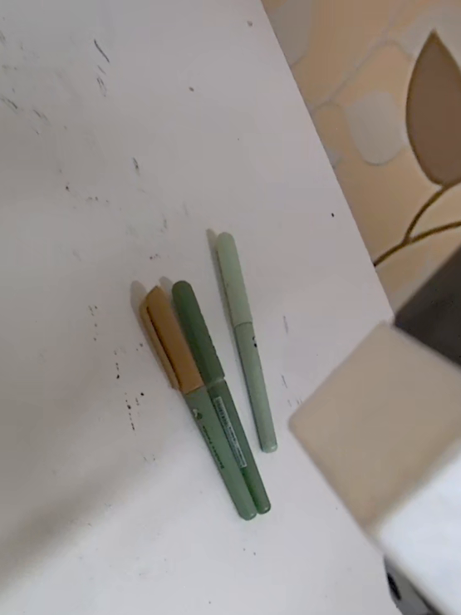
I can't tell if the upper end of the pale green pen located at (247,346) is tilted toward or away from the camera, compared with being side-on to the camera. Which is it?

Away from the camera

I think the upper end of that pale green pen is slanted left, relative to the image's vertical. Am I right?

Yes

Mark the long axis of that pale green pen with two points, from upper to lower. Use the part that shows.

(221,233) and (271,452)

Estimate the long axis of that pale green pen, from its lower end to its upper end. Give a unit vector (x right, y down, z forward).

x=-0.24, y=-0.91, z=0.33

